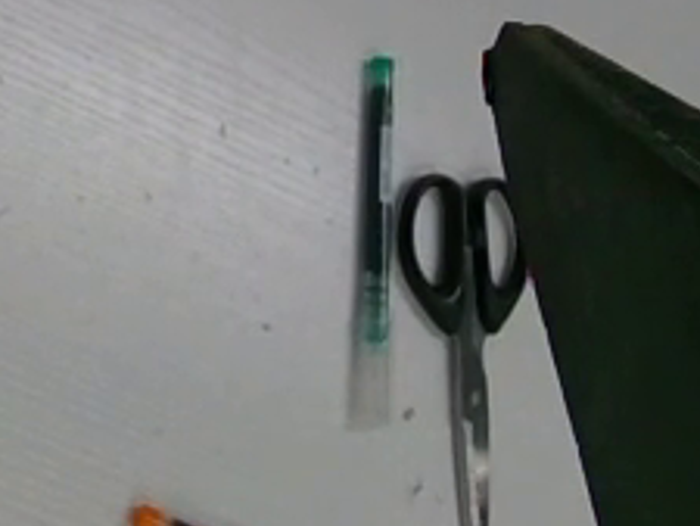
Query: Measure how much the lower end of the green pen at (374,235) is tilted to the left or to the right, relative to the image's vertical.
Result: 1° left
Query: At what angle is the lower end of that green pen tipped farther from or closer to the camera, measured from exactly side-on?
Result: 4° closer
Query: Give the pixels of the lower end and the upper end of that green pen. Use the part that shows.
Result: (369,426) and (378,57)
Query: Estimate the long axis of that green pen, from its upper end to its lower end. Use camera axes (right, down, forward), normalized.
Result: x=-0.05, y=1.00, z=-0.05
